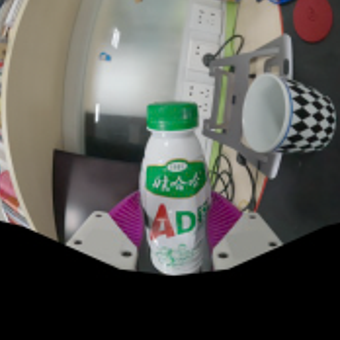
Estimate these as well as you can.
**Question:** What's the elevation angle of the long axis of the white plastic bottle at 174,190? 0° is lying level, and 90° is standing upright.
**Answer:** 7°

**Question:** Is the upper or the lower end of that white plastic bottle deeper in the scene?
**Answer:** lower

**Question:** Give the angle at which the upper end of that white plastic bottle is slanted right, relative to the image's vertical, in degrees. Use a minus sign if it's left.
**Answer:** -2

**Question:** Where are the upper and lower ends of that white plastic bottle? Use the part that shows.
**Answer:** 172,102 and 177,274

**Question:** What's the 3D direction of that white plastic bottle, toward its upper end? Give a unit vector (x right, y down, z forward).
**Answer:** [-0.03, -0.96, -0.27]

